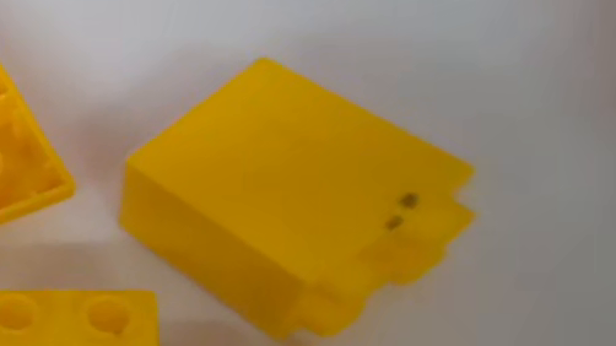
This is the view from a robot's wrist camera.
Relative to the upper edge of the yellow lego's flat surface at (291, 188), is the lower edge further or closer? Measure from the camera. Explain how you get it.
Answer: Normal (right, down, forward): [0.16, -0.44, -0.88]
Result: closer
